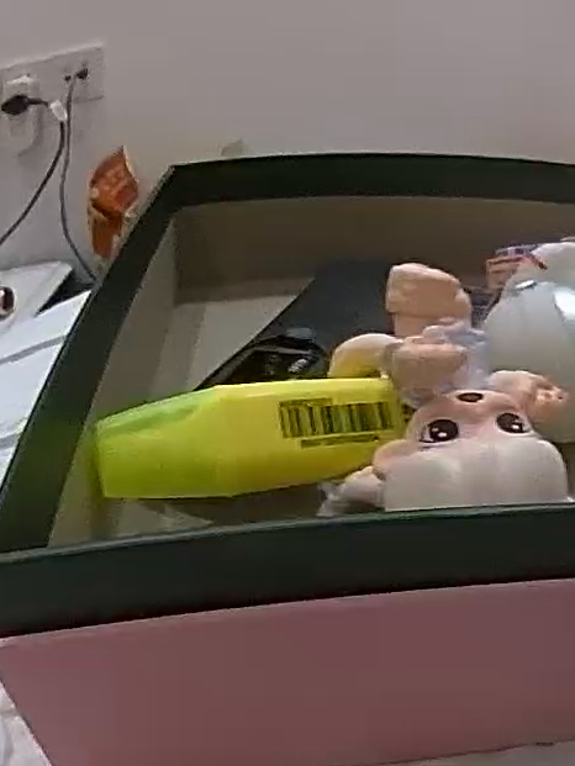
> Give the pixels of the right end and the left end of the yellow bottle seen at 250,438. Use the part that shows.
405,419 and 96,465
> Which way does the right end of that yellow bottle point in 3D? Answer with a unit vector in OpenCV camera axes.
x=0.96, y=-0.08, z=0.25
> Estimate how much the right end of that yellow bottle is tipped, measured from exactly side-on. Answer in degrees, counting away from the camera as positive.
12
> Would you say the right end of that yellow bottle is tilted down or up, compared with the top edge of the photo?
up
